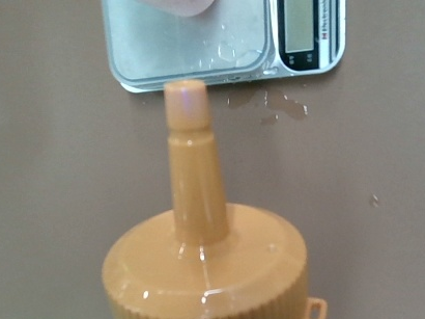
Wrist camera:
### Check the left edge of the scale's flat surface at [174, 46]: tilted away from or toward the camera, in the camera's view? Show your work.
Normal (right, down, forward): [-0.39, 0.07, -0.92]
Result: Away

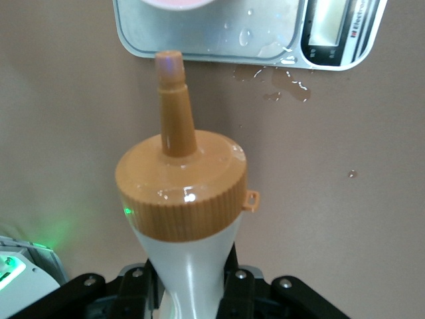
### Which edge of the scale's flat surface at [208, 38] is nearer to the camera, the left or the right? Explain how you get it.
Normal (right, down, forward): [-0.23, 0.51, -0.83]
Result: Right

